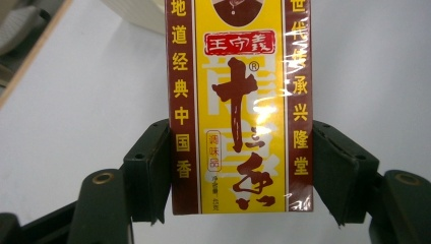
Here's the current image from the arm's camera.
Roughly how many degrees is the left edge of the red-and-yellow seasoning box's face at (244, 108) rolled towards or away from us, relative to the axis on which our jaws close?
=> Away from us by 2°
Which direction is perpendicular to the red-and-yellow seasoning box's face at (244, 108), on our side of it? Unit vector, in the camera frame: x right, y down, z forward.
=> [-0.04, 0.04, -1.00]
